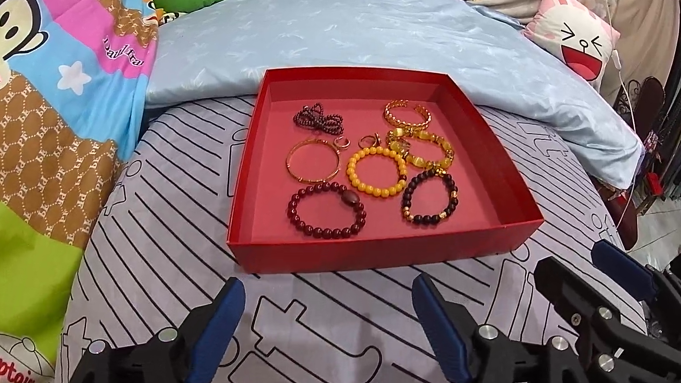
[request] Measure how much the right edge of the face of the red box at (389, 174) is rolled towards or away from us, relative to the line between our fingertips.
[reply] 1 degree towards us.
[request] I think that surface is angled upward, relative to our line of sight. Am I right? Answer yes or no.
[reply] Yes.
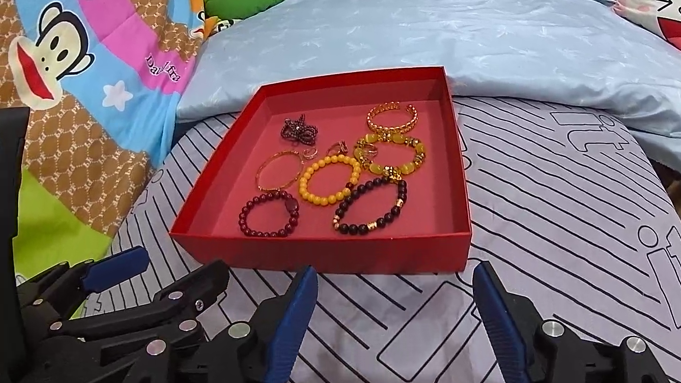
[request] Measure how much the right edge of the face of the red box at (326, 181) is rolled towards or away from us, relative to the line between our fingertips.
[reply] 6 degrees towards us.
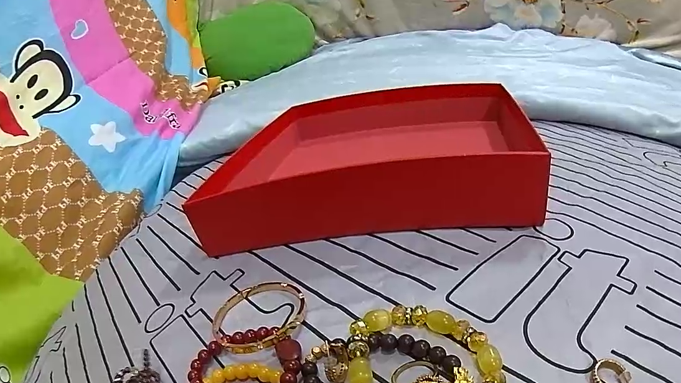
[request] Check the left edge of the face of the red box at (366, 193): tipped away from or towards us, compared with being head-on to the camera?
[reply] Away from us.
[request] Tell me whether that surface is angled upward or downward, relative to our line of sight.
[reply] Downward.
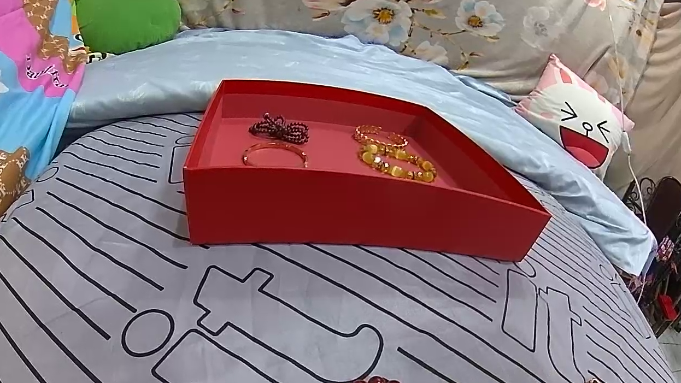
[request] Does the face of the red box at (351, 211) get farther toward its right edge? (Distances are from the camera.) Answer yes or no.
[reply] Yes.
